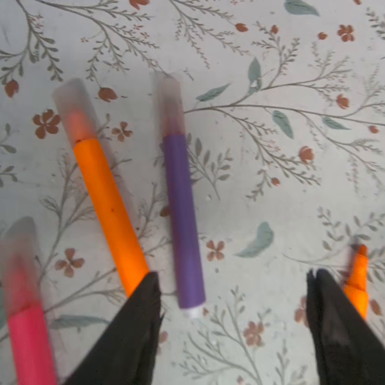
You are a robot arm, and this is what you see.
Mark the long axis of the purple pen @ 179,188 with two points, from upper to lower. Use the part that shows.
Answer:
167,75 and 193,318
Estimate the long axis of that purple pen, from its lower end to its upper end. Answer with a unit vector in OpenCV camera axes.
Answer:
(-0.14, -0.98, 0.13)
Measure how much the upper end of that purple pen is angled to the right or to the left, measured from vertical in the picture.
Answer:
6° to the left.
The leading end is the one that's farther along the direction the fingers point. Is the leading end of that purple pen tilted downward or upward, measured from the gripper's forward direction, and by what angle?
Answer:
43° upward.
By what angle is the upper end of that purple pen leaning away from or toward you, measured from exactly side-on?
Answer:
10° away from me.
